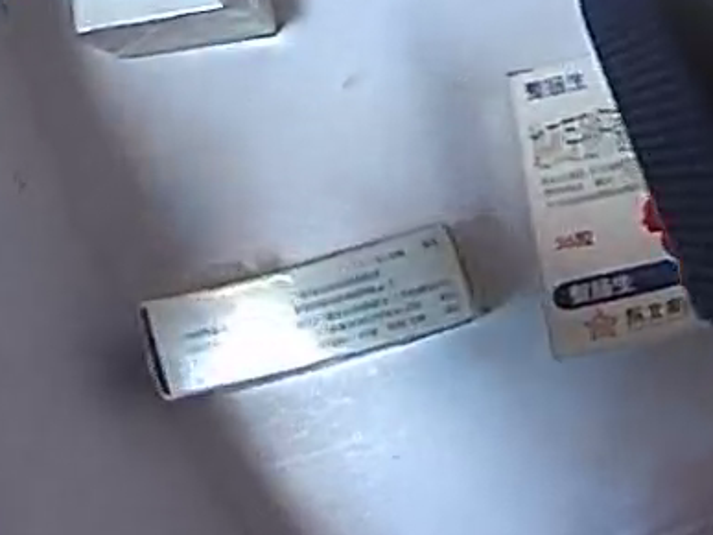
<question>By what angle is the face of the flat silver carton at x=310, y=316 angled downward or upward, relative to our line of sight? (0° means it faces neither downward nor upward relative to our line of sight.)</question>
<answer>0 degrees</answer>
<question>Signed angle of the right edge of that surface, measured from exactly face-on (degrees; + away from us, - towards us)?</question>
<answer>-7</answer>
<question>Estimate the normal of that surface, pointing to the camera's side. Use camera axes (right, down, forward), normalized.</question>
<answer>[-0.08, -0.05, -1.00]</answer>
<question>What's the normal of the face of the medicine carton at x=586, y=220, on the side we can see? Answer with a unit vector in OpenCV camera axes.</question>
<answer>[-0.17, 0.02, -0.98]</answer>
